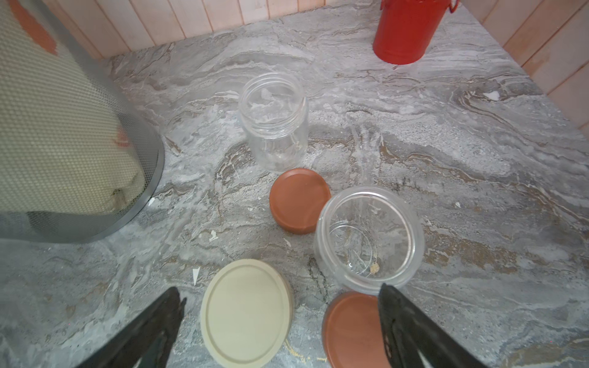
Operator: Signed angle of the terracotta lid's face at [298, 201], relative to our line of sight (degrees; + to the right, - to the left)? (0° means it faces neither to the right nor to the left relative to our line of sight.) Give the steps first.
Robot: Normal (right, down, forward): [-0.04, -0.43, -0.90]
Result: -1
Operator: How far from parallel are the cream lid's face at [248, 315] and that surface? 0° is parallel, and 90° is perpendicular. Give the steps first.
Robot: Normal (right, down, forward): [-0.07, -0.41, -0.91]
Other normal: [-0.04, -0.43, -0.90]
Result: 2°.
